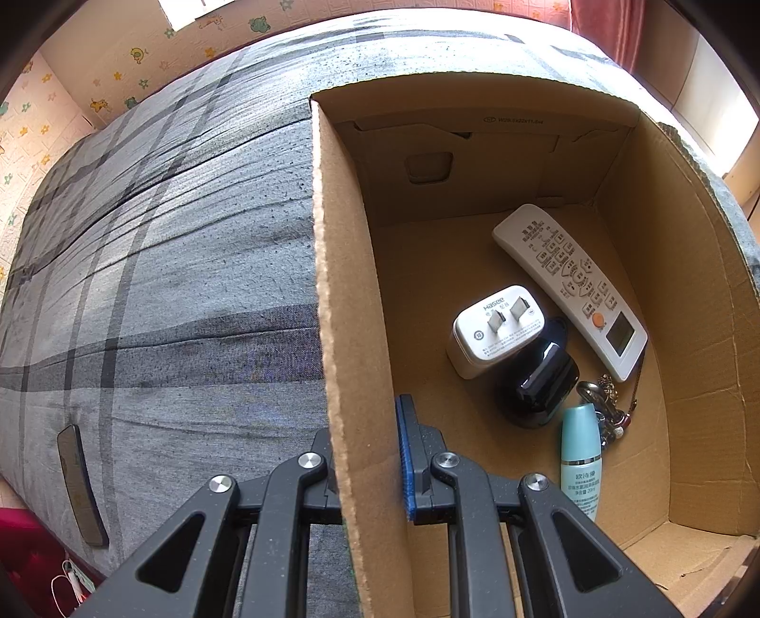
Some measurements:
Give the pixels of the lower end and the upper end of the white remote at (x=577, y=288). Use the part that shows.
(x=635, y=371) and (x=507, y=214)
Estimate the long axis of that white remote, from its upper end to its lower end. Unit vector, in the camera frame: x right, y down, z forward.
x=0.63, y=0.73, z=-0.27
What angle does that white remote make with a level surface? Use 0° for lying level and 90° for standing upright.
6 degrees.
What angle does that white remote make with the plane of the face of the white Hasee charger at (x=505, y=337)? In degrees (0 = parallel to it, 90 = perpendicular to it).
5 degrees.
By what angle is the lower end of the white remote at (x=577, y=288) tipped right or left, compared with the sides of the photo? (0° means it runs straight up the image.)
Right by 39 degrees.
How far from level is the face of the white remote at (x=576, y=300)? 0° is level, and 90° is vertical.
6 degrees.
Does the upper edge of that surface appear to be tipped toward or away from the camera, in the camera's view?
Away.
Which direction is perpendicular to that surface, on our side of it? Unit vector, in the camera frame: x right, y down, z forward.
x=-0.06, y=-0.30, z=-0.95
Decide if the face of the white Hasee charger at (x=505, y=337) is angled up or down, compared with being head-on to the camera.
Up.
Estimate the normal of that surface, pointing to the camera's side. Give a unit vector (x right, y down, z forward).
x=-0.13, y=-0.35, z=-0.93
